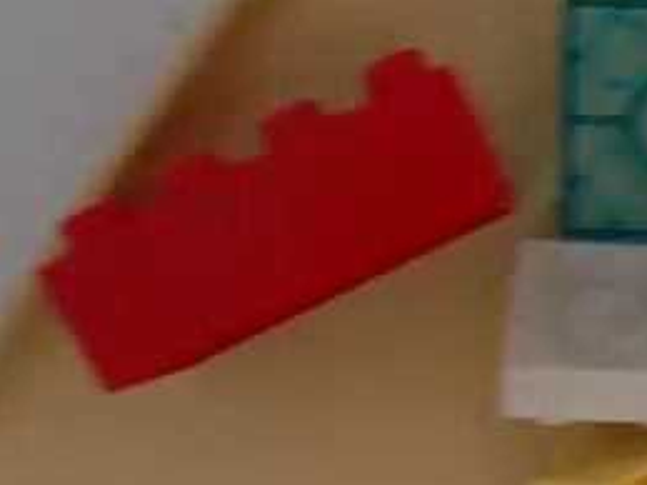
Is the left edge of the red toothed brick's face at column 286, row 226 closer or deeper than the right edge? deeper
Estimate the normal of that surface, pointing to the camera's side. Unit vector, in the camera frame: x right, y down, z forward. [-0.29, -0.02, -0.96]
